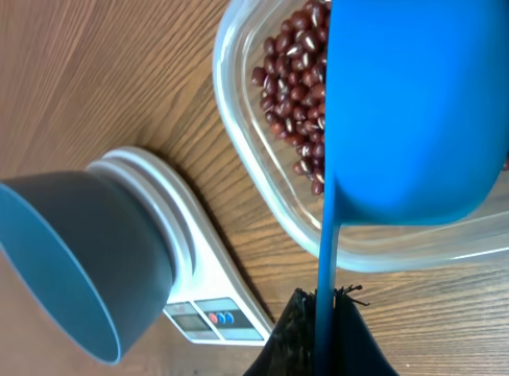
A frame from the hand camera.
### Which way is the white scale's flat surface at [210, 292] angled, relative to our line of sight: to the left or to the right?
Left.

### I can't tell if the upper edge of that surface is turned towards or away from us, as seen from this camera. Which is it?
Towards.

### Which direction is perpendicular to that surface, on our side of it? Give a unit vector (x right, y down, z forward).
[-0.61, 0.46, -0.65]

